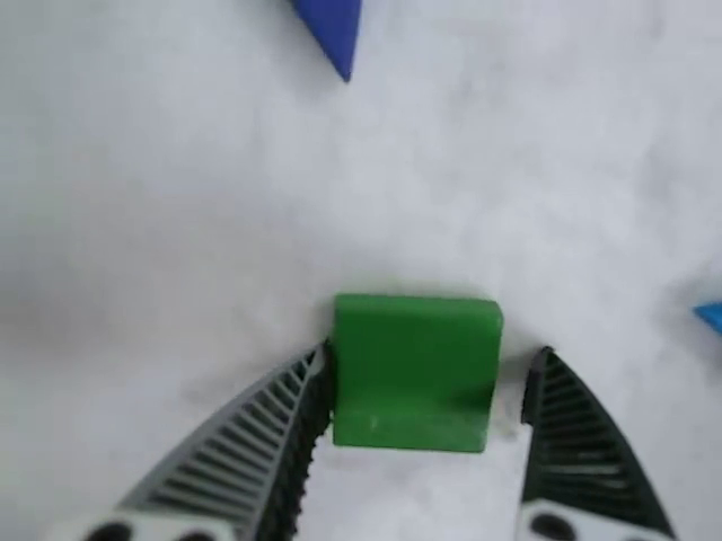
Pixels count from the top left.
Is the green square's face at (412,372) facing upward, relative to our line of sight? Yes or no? no
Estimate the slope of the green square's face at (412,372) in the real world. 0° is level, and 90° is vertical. 4 degrees
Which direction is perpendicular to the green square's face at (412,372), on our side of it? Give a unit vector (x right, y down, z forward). [-0.05, 0.31, -0.95]
